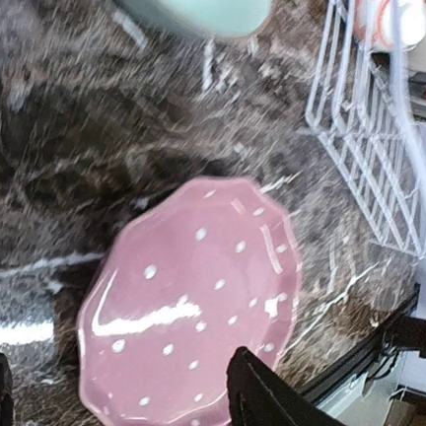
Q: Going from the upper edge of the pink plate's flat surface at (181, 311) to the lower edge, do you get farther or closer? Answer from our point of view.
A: farther
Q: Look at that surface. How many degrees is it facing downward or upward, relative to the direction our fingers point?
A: up by 22°
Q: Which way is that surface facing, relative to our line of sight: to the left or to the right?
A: right
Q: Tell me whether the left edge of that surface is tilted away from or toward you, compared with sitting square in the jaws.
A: toward
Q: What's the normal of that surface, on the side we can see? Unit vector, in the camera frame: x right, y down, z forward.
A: x=0.68, y=0.08, z=-0.73
